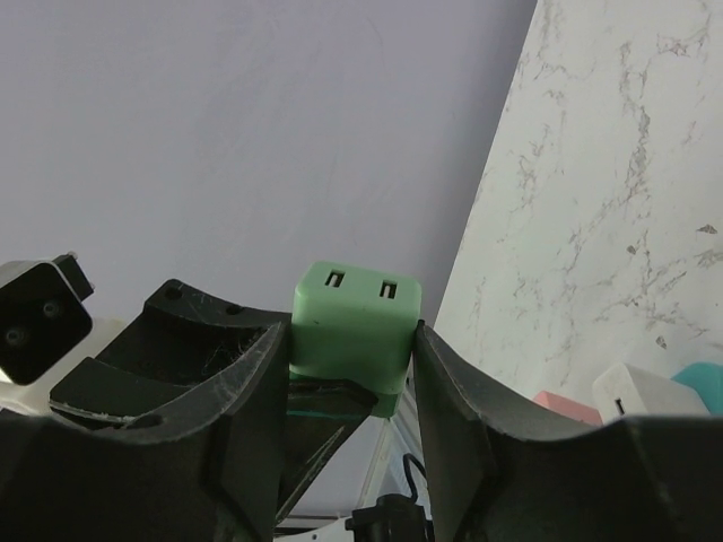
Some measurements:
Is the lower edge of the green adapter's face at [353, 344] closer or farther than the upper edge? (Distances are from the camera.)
farther
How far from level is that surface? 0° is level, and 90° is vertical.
73 degrees
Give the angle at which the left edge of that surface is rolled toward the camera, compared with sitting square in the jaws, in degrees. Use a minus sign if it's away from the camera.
-6
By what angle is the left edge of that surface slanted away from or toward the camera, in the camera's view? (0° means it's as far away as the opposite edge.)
away by 7 degrees
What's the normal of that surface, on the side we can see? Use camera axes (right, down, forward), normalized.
(-0.09, 0.38, -0.92)
